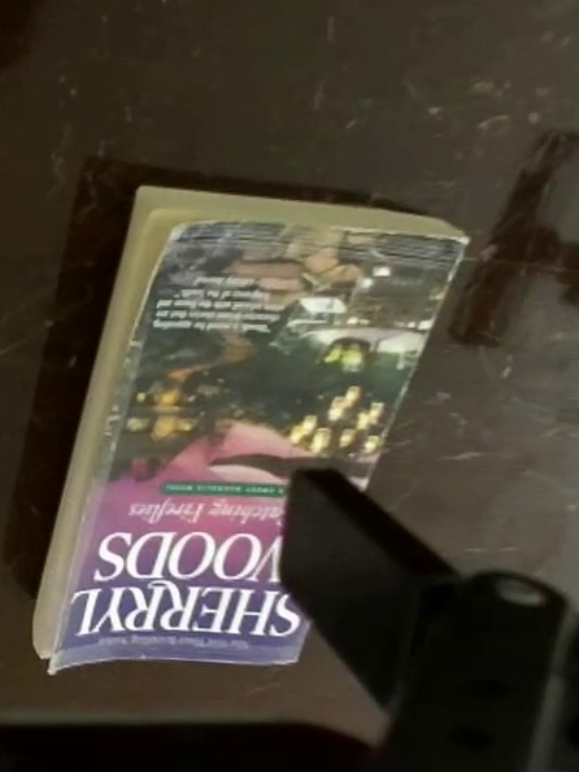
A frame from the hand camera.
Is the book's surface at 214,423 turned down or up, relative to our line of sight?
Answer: Down
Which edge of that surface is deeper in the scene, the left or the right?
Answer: The right edge
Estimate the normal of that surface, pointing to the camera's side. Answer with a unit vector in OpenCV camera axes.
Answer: x=0.47, y=0.43, z=-0.77
